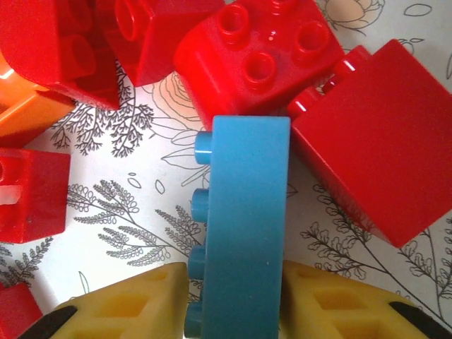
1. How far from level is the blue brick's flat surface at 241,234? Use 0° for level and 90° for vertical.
2 degrees.
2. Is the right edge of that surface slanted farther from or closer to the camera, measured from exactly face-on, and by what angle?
Closer by 4 degrees.
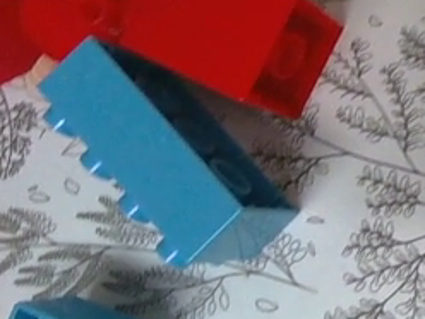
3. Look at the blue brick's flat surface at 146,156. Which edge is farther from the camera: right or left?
Left.
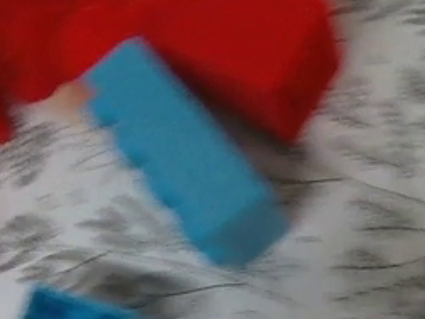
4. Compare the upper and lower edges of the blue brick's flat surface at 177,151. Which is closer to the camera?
Lower.
